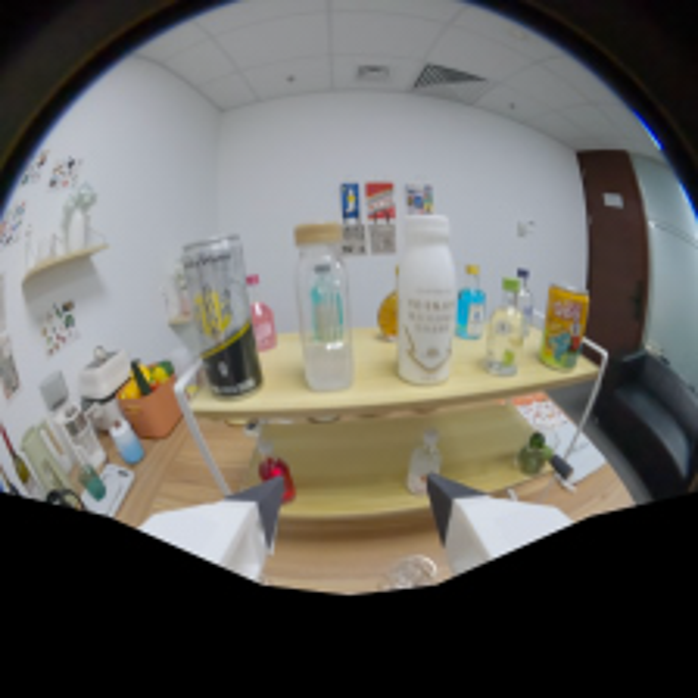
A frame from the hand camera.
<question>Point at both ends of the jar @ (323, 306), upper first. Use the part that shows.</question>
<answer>(317, 223) and (330, 390)</answer>
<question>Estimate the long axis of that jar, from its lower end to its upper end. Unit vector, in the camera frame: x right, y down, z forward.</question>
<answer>x=-0.05, y=-0.94, z=-0.34</answer>
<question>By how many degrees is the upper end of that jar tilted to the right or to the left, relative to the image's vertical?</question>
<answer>5° left</answer>
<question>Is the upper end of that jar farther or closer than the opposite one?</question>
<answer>Closer</answer>
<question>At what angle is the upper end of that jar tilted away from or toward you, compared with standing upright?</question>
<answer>3° away</answer>
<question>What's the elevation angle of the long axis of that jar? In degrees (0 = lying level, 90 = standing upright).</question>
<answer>87°</answer>
